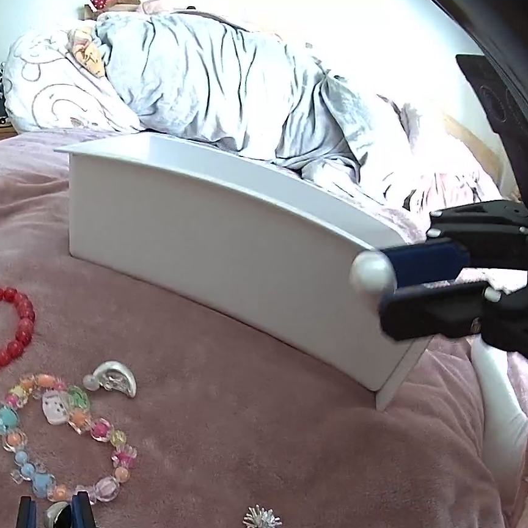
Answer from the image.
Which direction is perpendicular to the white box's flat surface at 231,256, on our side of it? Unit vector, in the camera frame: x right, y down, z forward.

x=-0.17, y=0.44, z=-0.88

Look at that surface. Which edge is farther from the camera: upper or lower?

lower

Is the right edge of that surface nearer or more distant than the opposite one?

nearer

